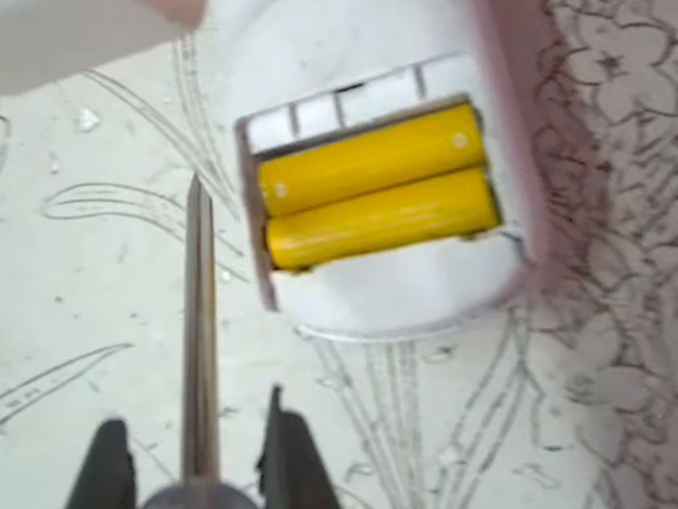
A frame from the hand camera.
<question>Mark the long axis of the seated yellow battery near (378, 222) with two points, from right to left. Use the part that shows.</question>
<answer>(492, 192) and (268, 251)</answer>
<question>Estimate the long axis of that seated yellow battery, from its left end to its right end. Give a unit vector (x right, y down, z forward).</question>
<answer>[0.93, -0.23, -0.28]</answer>
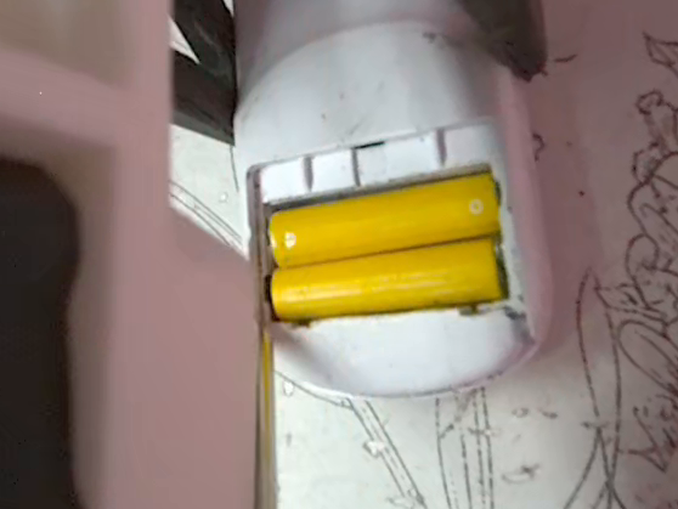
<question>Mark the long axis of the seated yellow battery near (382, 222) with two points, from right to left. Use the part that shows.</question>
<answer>(499, 202) and (269, 242)</answer>
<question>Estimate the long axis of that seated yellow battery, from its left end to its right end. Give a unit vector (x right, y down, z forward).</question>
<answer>[0.95, -0.15, -0.26]</answer>
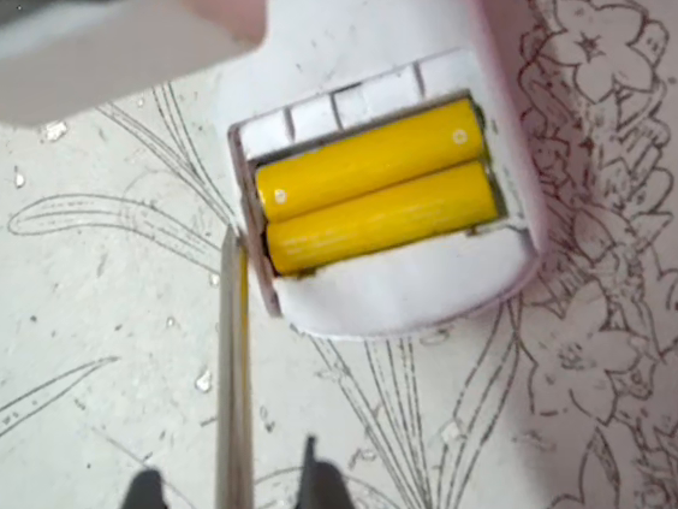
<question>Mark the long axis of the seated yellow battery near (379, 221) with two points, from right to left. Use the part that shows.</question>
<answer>(493, 184) and (269, 256)</answer>
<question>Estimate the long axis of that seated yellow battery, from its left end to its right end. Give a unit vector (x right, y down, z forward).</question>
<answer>[0.94, -0.28, -0.18]</answer>
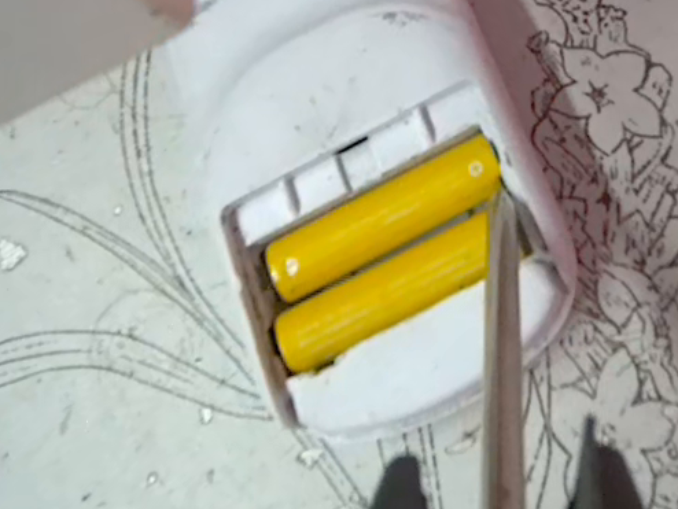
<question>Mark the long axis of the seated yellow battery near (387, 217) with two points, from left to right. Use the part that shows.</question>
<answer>(270, 277) and (499, 159)</answer>
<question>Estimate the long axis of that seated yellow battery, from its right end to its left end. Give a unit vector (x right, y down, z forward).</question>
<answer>[-0.88, 0.40, 0.25]</answer>
